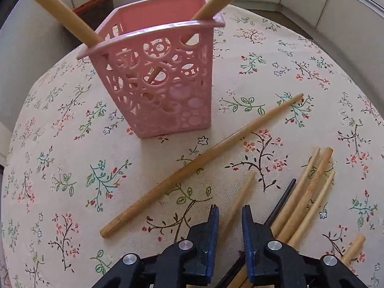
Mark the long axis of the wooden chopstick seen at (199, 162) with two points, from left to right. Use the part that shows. (101, 235) and (302, 94)
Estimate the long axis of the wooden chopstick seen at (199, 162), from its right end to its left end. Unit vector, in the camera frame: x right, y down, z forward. x=-0.82, y=0.53, z=-0.21
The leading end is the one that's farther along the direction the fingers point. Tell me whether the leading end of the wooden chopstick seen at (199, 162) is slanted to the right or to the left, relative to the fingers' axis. right
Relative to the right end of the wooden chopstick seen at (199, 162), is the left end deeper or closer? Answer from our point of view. closer
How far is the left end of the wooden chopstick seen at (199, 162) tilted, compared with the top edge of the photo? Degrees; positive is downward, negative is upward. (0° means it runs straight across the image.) 35
